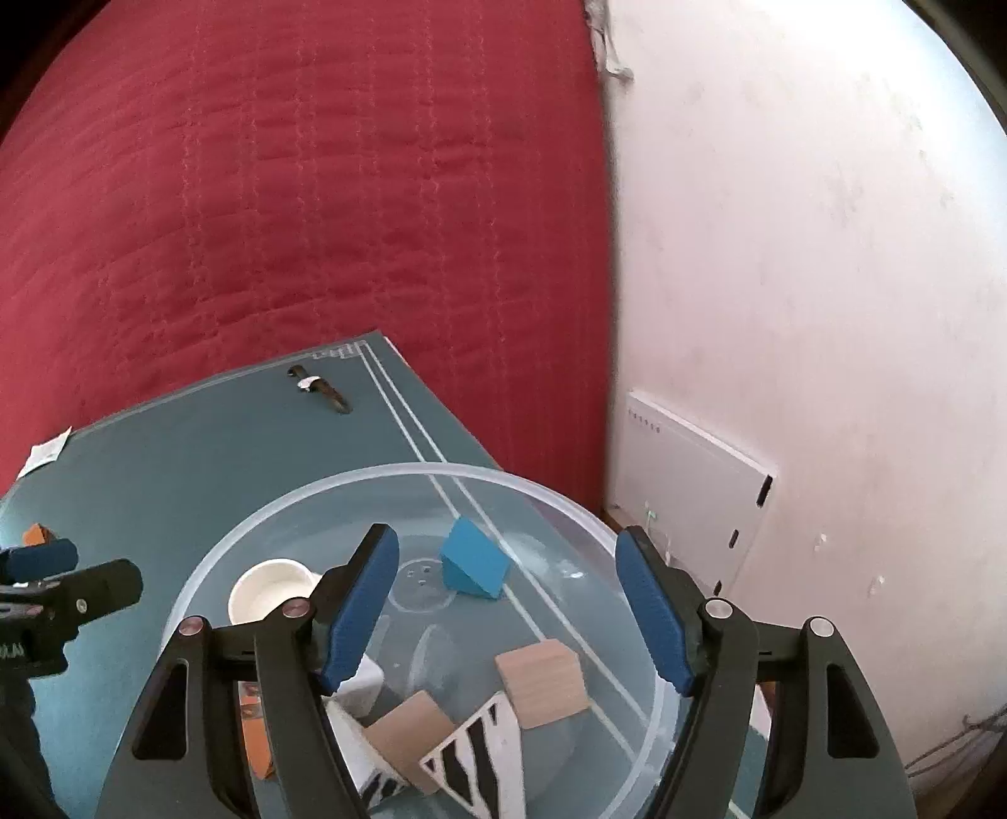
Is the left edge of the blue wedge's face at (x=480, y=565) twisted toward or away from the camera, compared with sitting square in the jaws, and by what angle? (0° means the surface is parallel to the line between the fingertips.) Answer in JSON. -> {"direction": "toward", "degrees": 40}
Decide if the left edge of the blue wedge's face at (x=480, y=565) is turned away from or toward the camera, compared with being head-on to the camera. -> toward
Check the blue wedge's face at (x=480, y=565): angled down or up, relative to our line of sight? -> up
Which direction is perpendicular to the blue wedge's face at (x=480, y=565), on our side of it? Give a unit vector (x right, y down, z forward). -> [0.64, -0.46, -0.61]
